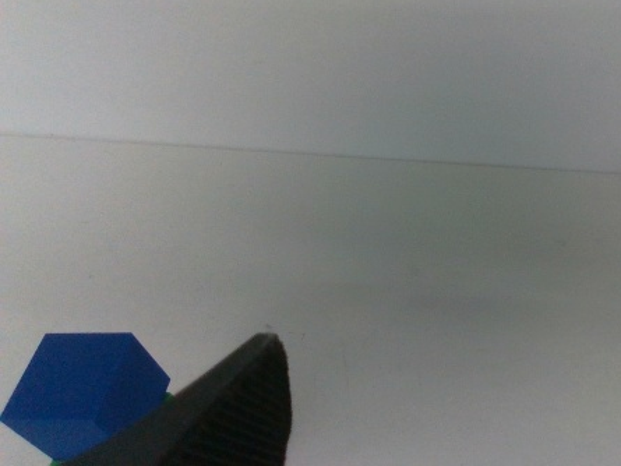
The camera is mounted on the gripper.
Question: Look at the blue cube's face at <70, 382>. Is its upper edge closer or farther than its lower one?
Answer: farther

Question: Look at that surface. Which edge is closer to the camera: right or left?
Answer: right

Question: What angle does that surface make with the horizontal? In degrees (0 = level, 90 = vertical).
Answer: 4°

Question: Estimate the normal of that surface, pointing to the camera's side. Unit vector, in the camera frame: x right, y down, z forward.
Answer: (-0.20, -0.62, -0.75)

